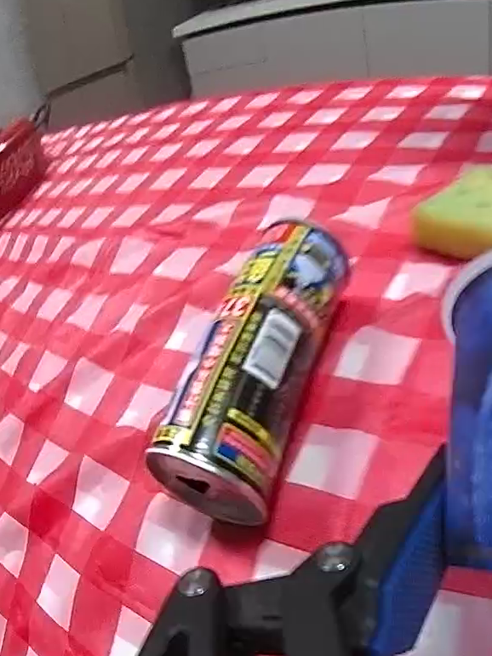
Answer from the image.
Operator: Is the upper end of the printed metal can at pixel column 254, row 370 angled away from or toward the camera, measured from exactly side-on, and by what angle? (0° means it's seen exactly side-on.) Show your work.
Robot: Ends: upper column 322, row 228; lower column 206, row 518
Axis, lower to upper (right, down, forward): (0.39, -0.75, 0.53)
Result: away from the camera by 32°
